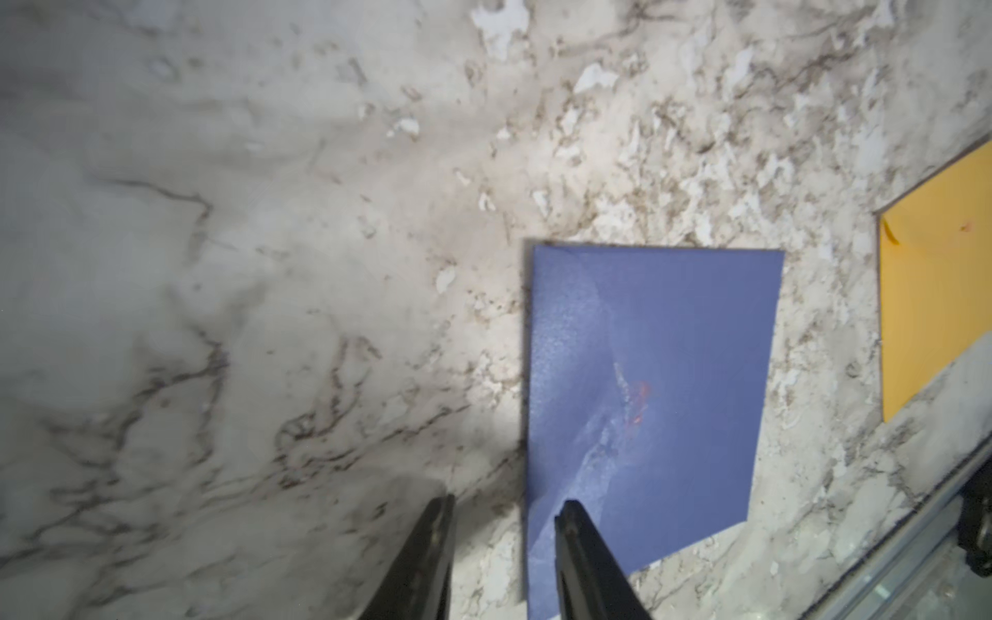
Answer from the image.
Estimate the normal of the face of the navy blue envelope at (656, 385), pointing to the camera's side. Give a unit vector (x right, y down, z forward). [0.37, 0.15, -0.92]
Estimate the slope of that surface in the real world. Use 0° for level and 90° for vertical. 1°.
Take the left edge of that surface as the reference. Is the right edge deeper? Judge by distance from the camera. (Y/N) Y
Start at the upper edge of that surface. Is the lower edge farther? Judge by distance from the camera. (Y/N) Y
